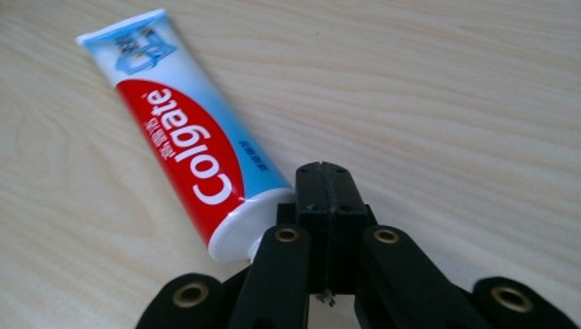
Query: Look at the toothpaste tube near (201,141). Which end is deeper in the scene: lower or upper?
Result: the upper end
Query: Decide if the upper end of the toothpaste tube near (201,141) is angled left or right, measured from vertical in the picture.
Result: left
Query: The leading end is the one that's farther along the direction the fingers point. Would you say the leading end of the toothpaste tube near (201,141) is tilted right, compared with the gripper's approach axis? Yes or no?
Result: no
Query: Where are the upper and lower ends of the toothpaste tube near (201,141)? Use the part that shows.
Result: (123,16) and (268,246)
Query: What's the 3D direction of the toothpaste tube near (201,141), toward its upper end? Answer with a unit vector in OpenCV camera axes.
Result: (-0.55, -0.68, 0.49)
